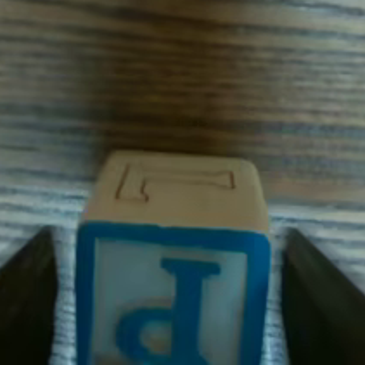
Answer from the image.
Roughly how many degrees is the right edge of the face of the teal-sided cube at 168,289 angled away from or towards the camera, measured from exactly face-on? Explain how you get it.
Normal (right, down, forward): [-0.05, 0.34, -0.94]
Result: 5 degrees towards

